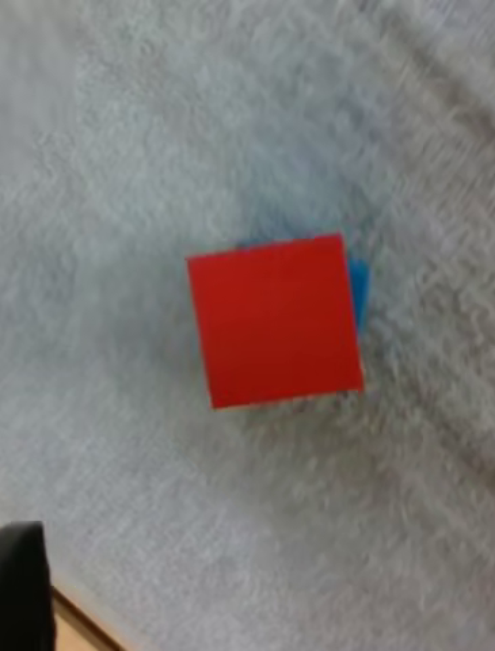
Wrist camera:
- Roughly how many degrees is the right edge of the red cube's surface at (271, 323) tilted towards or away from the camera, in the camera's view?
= 0°
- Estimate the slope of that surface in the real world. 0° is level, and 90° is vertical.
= 0°
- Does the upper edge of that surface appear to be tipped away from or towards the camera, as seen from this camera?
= towards
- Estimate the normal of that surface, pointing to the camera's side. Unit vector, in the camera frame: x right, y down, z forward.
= (-0.02, 0.19, -0.98)
